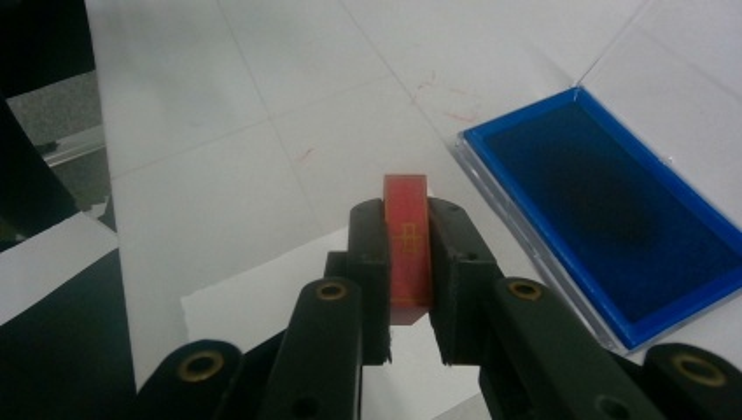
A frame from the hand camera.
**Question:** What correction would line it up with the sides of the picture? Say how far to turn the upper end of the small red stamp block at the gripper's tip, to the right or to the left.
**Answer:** turn it to the right by 3 deg

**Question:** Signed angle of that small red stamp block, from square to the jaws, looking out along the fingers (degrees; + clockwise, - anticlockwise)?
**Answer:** -1

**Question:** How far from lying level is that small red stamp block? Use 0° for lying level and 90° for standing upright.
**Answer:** 3 deg

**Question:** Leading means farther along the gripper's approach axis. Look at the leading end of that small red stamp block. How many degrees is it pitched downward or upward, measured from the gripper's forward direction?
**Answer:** upward by 46 deg

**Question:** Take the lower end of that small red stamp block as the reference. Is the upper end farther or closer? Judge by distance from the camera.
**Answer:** farther

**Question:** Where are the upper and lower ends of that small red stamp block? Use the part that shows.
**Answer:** (404, 175) and (412, 324)

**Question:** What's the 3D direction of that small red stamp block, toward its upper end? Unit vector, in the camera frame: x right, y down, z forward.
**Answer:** [-0.01, -0.90, 0.44]

